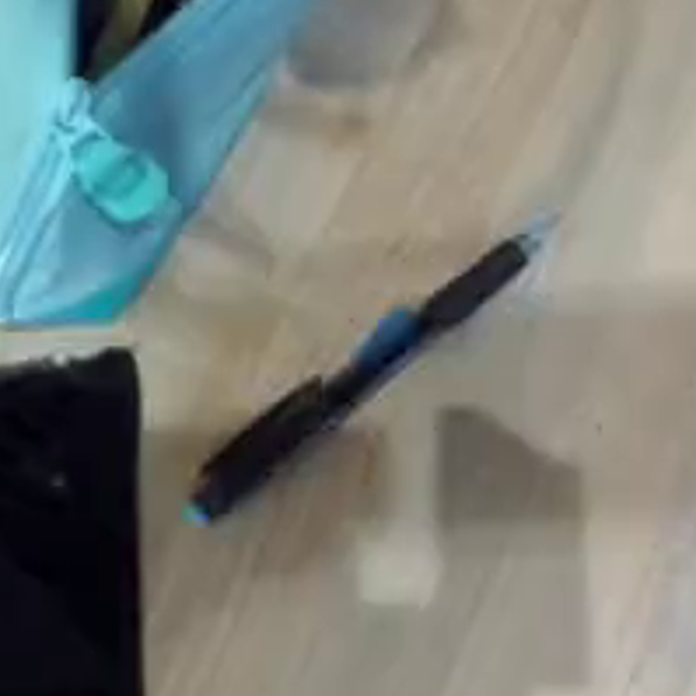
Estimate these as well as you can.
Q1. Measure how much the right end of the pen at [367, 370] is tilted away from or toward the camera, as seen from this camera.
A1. 14 deg away

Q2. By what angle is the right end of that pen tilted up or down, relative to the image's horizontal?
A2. 38 deg up

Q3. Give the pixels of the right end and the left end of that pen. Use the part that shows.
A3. [555, 223] and [185, 511]

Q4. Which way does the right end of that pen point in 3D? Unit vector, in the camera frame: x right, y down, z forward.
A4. x=0.77, y=-0.60, z=0.24

